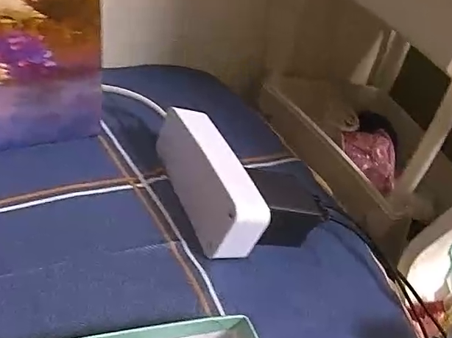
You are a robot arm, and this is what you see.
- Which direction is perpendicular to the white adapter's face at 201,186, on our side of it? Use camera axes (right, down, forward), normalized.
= [-0.80, -0.08, -0.59]
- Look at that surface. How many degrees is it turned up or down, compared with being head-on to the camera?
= 6° up.
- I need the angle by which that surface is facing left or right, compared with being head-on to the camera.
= 57° left.
